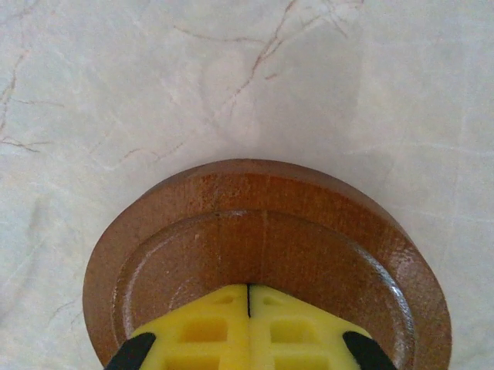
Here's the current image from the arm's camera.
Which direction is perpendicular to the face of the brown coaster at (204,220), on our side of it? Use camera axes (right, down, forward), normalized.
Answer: (-0.11, 0.38, -0.92)
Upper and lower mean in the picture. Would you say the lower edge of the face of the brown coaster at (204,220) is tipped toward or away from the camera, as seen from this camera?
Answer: away
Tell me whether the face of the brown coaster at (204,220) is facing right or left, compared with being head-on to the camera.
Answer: left
